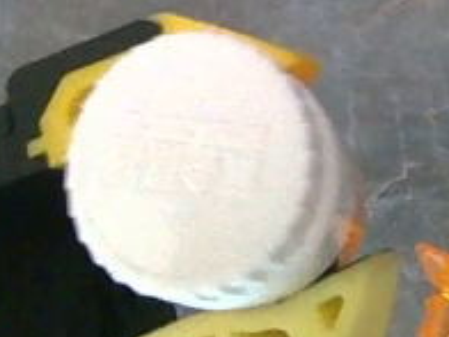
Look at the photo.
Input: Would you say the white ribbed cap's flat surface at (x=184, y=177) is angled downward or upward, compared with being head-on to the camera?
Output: Up
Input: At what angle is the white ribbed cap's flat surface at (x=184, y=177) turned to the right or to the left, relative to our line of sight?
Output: 14 degrees left
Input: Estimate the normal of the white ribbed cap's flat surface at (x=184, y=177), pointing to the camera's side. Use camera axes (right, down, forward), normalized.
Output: [-0.20, -0.17, -0.96]
